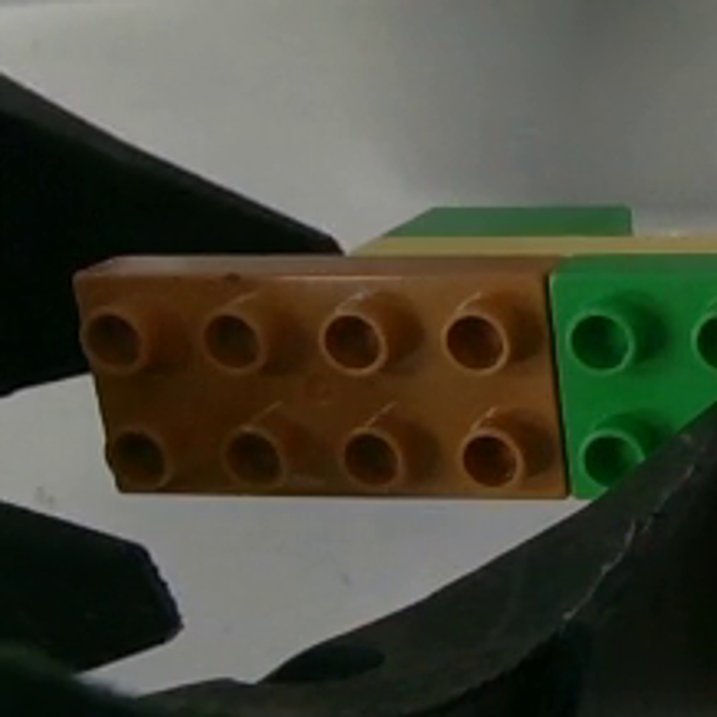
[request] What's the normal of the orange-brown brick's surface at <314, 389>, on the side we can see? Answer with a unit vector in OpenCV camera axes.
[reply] (-0.45, 0.25, -0.86)
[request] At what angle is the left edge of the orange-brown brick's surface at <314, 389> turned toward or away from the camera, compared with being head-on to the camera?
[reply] Away by 29°
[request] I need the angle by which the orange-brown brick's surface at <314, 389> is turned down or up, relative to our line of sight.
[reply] Down by 18°
